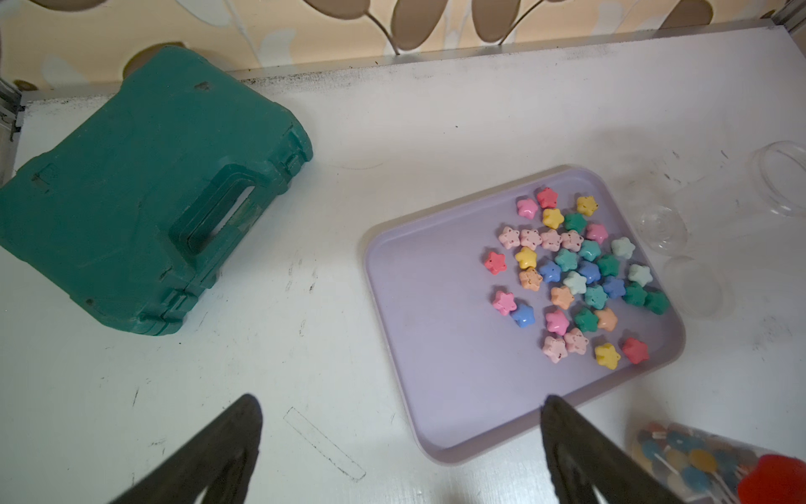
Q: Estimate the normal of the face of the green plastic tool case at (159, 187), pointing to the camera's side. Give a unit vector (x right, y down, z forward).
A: [0.06, -0.28, -0.96]
